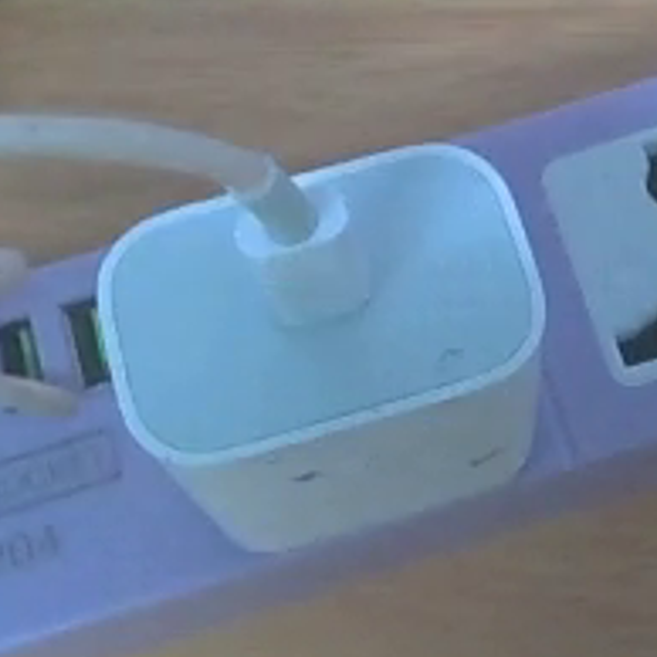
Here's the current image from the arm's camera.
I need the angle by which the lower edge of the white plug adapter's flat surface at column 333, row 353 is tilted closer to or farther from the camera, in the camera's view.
17° closer to the camera
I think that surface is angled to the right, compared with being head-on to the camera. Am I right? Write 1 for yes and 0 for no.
0
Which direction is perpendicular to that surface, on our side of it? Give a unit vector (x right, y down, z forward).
(-0.14, -0.30, -0.94)
